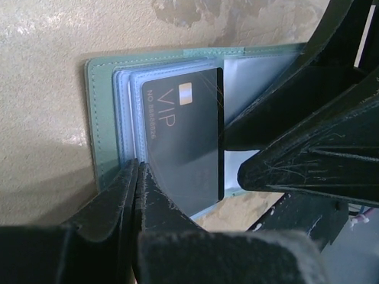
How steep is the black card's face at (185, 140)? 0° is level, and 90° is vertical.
8 degrees.
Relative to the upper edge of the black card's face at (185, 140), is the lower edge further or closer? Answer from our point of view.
Further.
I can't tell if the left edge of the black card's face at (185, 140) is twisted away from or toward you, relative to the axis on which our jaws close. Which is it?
Toward me.
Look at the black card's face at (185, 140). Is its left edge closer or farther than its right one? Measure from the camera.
Closer.
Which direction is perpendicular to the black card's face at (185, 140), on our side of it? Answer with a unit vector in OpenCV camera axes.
[0.63, 0.24, -0.73]
